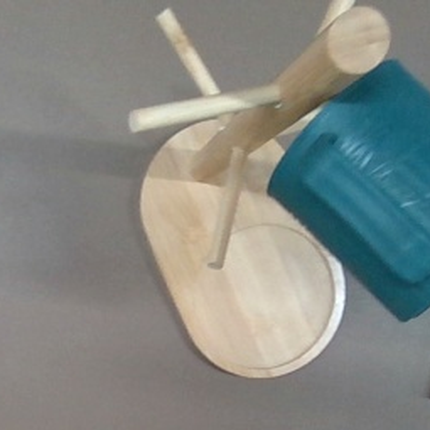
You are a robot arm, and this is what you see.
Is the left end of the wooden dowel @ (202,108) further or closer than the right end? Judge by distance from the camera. Closer
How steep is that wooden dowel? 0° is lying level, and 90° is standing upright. 20 degrees
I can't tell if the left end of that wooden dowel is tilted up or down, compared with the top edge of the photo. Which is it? Down
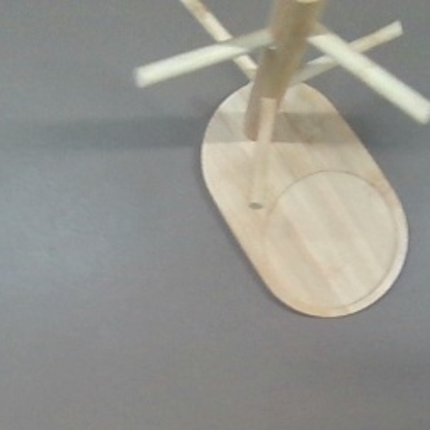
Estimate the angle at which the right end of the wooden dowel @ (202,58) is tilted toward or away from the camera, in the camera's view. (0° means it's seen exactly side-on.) Away from the camera by 27 degrees
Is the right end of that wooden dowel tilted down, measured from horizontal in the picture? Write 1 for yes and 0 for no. 0
